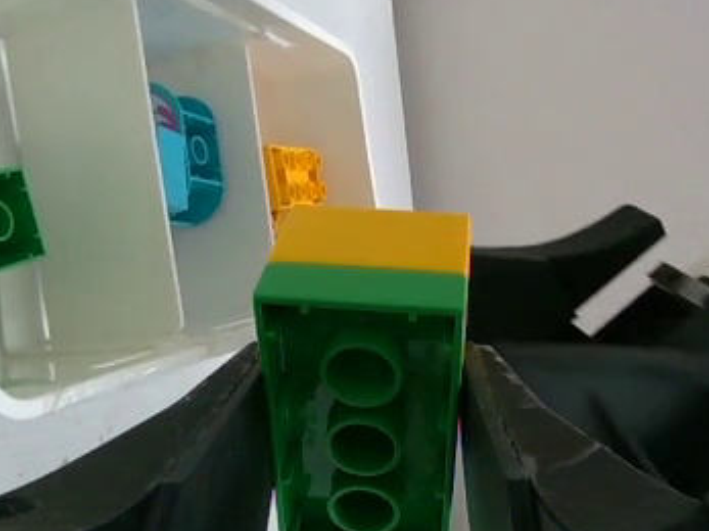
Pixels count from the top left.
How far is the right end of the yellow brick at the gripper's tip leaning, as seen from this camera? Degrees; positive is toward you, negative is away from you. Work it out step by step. Ends: right <470, 243>; left <271, 233>
Axis, left to right (right, down, forward): x=0.99, y=0.05, z=-0.11
Result: 5
